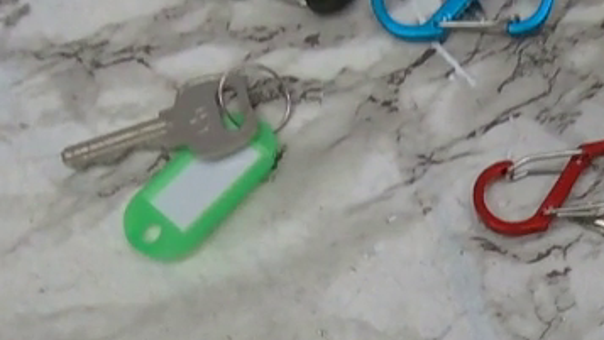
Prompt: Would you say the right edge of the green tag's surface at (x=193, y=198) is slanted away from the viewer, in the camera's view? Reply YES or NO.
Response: NO

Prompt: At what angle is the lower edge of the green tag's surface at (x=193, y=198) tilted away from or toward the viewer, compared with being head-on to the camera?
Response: Toward the viewer by 25 degrees

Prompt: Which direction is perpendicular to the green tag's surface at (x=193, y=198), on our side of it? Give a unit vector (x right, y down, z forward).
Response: (-0.31, -0.43, -0.85)

